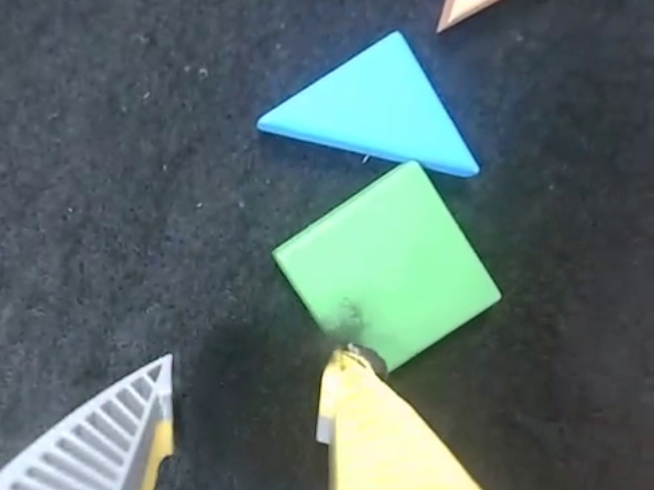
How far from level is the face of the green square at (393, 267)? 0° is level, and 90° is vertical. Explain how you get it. Normal (right, down, forward): x=0.18, y=0.04, z=-0.98
Up: x=0.19, y=0.01, z=-0.98
Result: 2°
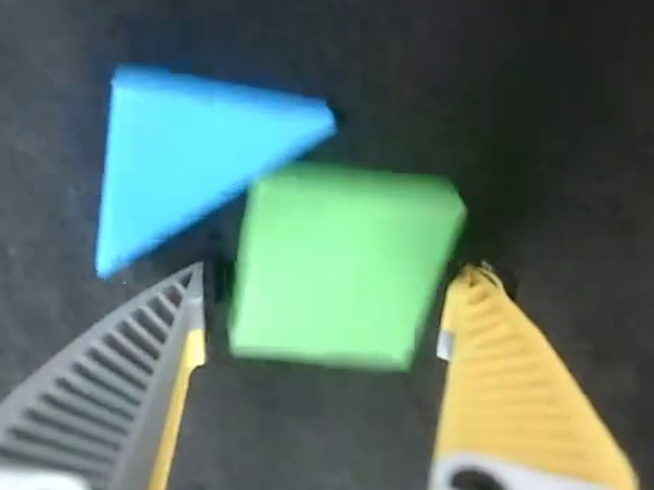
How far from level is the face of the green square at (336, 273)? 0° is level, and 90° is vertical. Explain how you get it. Normal (right, down, forward): x=0.16, y=0.54, z=-0.83
Up: x=0.17, y=0.54, z=-0.82
Result: 0°
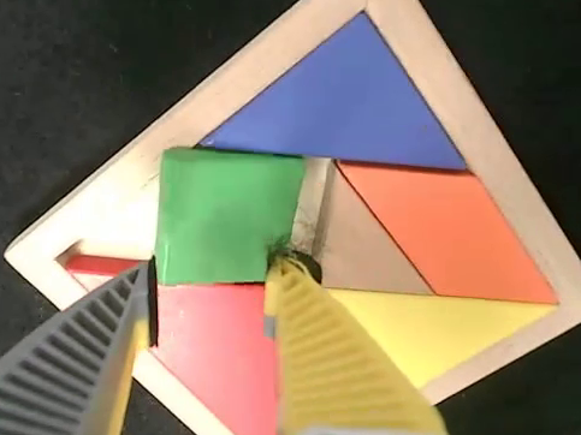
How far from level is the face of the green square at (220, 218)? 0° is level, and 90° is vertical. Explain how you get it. Normal (right, down, forward): x=0.41, y=0.28, z=-0.87
Up: x=0.14, y=0.46, z=-0.88
Result: 19°
